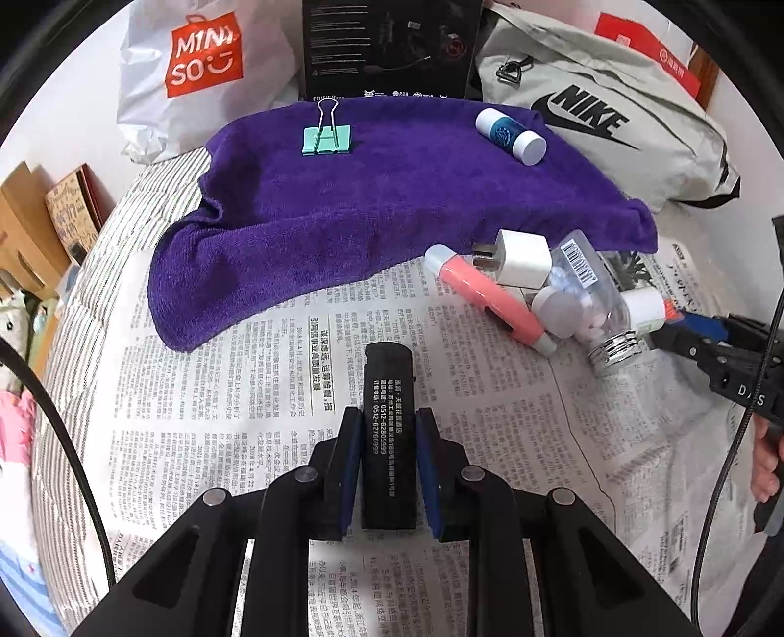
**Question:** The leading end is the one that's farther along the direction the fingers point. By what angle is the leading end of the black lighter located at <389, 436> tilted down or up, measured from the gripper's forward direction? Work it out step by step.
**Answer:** Ends: upper <387, 341>; lower <391, 530>
Axis, lower to upper (right, down, forward): x=-0.03, y=-0.80, z=0.60
Fingers: x=-0.03, y=-0.19, z=0.98
Result: 42° up

